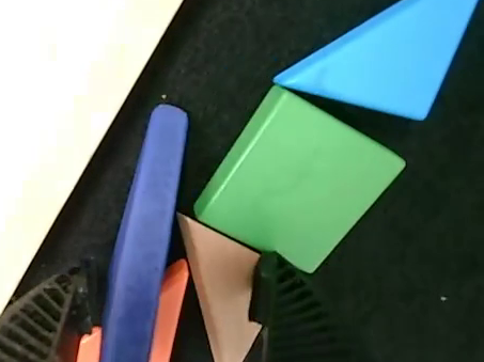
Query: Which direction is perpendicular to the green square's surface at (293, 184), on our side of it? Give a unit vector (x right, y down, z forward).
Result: [0.21, 0.32, -0.92]
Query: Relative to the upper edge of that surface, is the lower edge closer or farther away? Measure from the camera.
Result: Farther away
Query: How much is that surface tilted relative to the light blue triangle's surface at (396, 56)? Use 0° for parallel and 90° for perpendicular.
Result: 1°
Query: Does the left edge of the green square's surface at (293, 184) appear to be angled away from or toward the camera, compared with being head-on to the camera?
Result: Toward the camera
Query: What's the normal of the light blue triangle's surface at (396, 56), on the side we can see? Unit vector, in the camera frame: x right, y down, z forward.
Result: [0.20, 0.32, -0.93]
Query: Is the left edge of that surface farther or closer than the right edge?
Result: Closer
